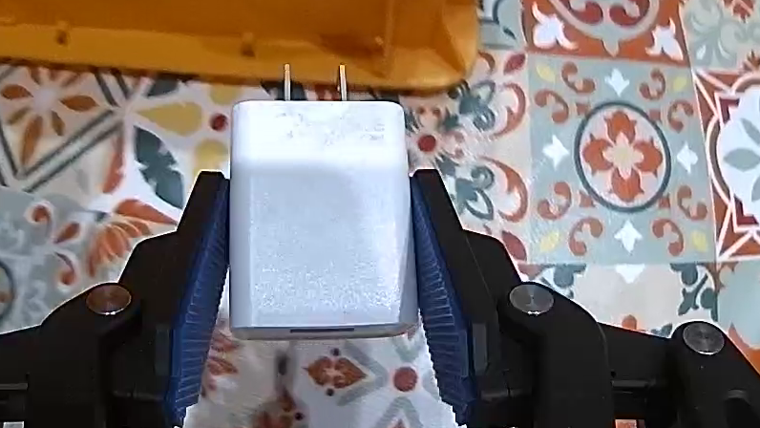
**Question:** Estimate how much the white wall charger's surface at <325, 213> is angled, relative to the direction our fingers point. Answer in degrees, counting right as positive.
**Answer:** -2

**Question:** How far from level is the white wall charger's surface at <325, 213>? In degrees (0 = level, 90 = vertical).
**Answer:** 10°

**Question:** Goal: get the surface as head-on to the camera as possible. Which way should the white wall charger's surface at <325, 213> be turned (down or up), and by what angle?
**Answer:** turn it down by 6°

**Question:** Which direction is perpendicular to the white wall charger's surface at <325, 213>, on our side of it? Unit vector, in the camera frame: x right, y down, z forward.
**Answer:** (0.07, -0.10, -0.99)

